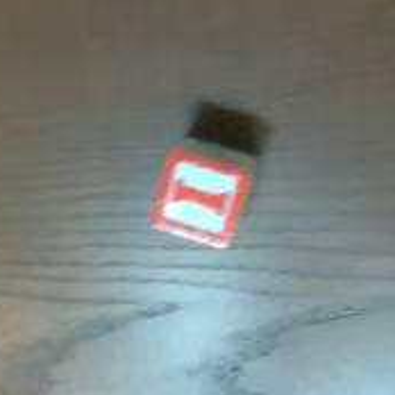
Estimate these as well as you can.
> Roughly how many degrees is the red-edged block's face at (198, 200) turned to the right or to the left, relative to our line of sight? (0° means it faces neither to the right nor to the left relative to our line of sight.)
17° to the left
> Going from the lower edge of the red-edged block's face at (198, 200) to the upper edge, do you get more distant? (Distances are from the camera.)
no
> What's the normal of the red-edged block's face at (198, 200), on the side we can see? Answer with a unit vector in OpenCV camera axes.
x=-0.29, y=0.24, z=-0.93
